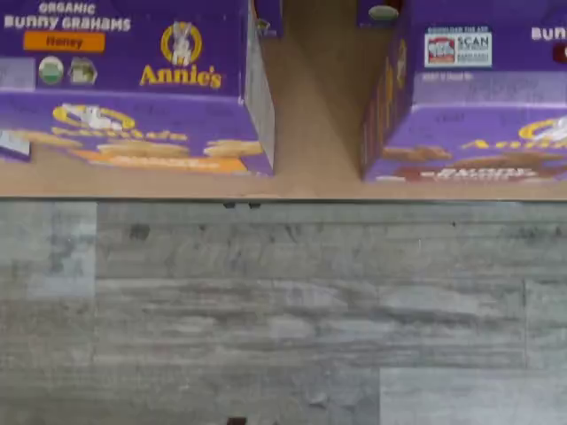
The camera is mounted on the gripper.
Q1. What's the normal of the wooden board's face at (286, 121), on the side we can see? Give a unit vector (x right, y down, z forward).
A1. [-0.03, -0.05, -1.00]

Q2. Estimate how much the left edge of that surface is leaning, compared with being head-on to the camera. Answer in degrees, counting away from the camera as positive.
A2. 2

